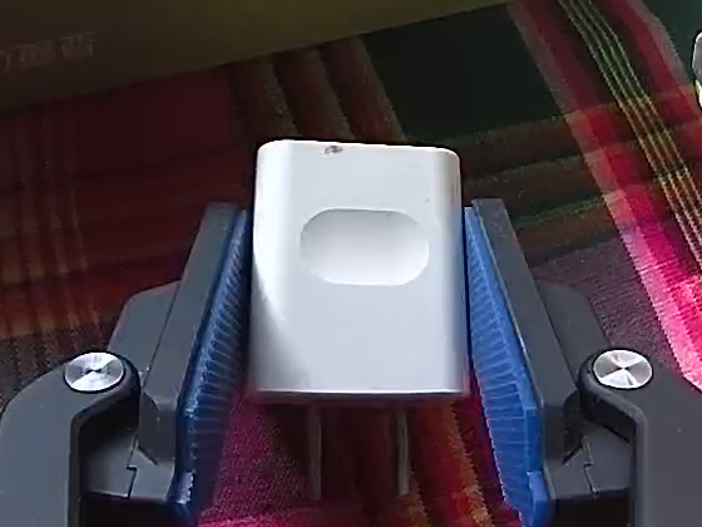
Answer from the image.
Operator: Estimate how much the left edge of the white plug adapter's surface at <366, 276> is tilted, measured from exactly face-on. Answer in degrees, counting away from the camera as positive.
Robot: -8
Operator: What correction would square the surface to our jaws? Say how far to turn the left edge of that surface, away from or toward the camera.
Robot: turn it away from the camera by 5°
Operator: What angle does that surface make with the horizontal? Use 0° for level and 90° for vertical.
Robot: 6°
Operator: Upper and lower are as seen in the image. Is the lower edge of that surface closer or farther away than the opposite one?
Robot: closer
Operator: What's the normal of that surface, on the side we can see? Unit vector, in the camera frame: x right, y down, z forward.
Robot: [0.11, -0.27, -0.96]
